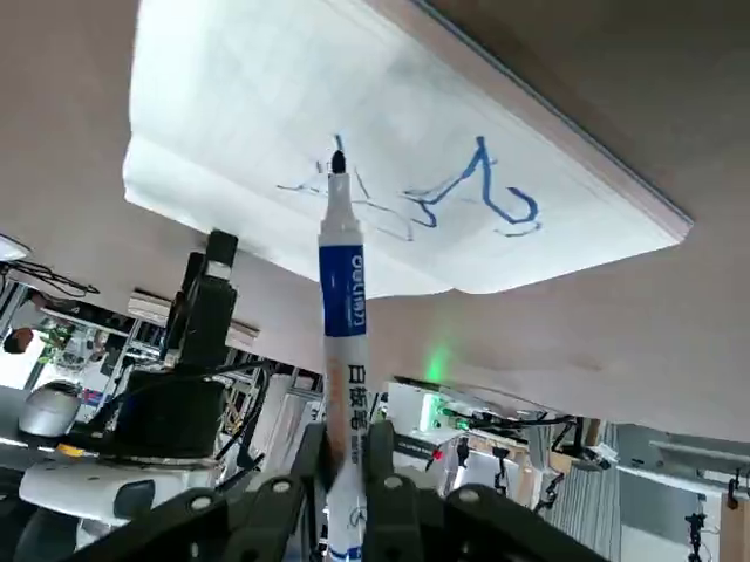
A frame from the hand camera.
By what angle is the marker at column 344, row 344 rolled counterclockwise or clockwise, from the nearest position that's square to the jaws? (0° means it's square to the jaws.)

1° counterclockwise

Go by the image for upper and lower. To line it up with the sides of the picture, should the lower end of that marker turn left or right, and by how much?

Turn it 2° left

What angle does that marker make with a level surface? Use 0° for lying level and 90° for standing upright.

64°

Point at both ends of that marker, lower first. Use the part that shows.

column 351, row 560 and column 338, row 150

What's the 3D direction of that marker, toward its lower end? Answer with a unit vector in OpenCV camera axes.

[0.03, 1.00, 0.04]

